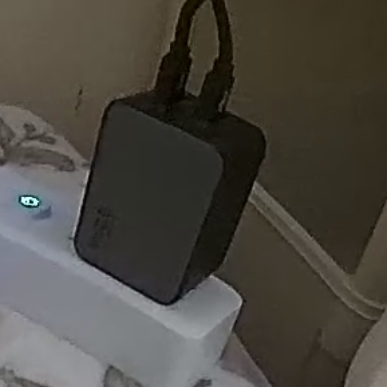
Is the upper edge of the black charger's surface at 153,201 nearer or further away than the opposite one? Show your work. Normal (right, down, forward): [-0.38, 0.31, -0.87]
Result: Nearer.
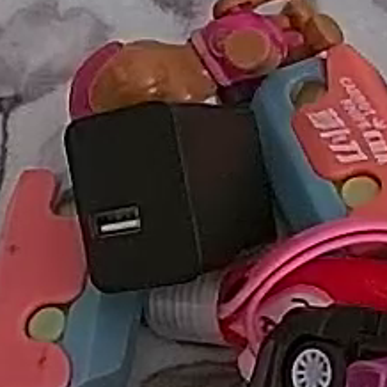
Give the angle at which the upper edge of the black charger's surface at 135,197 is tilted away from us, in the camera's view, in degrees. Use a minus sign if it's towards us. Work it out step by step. Normal (right, down, forward): [-0.44, 0.09, -0.89]
Result: -6
